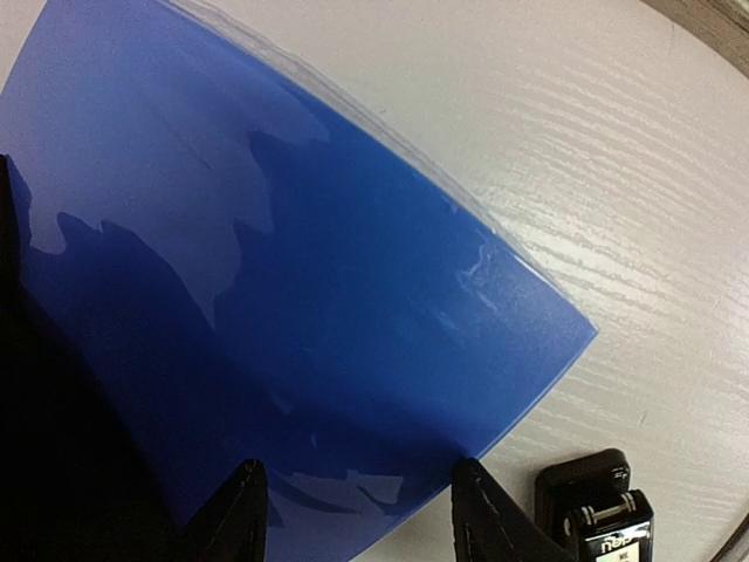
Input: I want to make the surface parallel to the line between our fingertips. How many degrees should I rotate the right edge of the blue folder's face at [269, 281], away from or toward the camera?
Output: Turn it away from the camera by 6 degrees
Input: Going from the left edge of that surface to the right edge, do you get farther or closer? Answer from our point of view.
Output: Closer
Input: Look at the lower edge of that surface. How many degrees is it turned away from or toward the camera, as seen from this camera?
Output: Away from the camera by 10 degrees
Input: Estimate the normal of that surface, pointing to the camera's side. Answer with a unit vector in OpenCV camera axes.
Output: x=-0.08, y=0.16, z=-0.98
